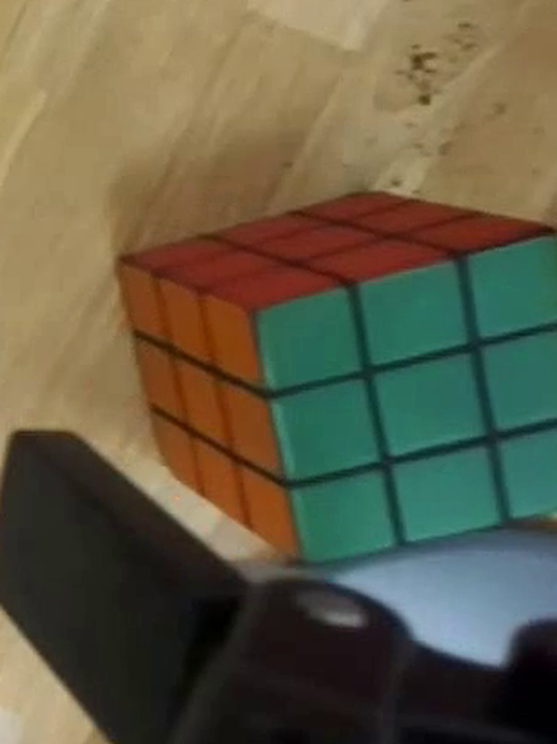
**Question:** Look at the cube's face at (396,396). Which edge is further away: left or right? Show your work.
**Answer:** Normal (right, down, forward): x=0.42, y=0.25, z=-0.87
Result: The right edge.

